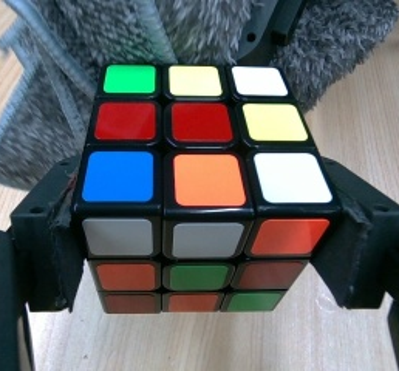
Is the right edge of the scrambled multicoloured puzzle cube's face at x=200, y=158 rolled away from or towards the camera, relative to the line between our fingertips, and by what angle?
away by 2 deg
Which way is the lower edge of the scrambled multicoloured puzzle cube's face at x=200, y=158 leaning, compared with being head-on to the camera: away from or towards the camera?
towards
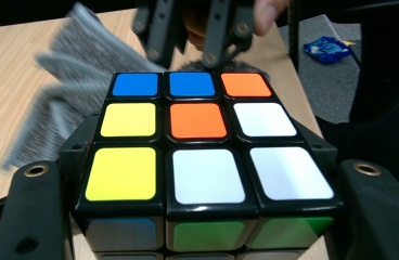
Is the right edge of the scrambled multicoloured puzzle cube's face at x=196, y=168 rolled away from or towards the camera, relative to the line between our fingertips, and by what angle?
0 deg
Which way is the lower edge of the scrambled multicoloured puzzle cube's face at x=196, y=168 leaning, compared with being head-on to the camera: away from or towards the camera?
towards
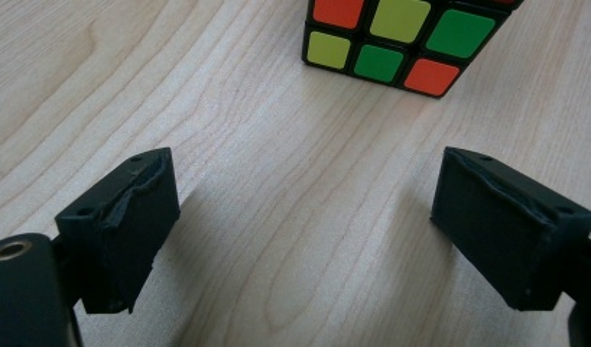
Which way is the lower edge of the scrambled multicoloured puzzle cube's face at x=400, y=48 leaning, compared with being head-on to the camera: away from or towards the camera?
away
